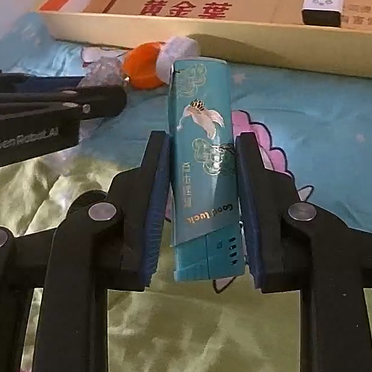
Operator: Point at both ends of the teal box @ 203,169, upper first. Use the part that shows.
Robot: 198,58 and 209,279
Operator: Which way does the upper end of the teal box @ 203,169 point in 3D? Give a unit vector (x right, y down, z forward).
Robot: [-0.03, -0.97, 0.26]
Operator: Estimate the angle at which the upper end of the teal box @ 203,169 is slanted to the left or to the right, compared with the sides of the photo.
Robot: 3° to the left.
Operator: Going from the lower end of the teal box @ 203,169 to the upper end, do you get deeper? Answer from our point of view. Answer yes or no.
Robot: Yes.
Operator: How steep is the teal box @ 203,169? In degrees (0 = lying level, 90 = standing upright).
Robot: 12°.
